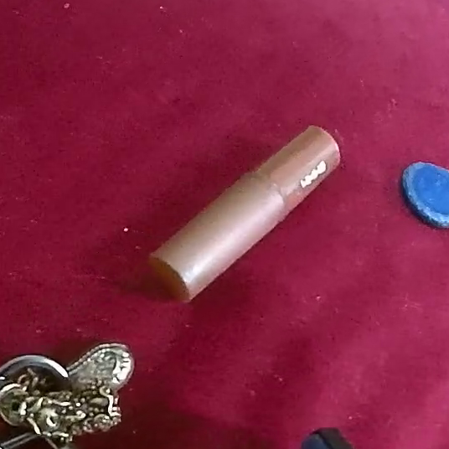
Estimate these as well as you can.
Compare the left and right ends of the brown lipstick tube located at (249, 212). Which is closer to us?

Left.

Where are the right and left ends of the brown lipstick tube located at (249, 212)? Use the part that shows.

(331, 136) and (165, 286)

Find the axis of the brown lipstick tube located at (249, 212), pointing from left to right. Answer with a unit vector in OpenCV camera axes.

(0.65, -0.57, 0.50)

